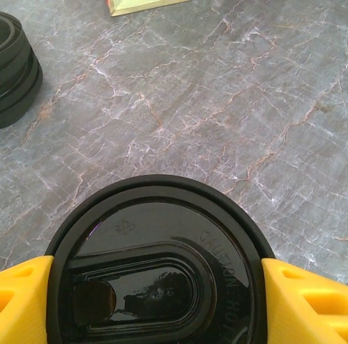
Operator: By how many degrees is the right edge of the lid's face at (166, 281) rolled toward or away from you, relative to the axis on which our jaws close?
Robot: toward by 1 deg
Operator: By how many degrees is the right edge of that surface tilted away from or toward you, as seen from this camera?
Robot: 0 deg
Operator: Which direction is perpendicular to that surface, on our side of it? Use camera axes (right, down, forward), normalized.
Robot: (0.03, -0.36, -0.93)
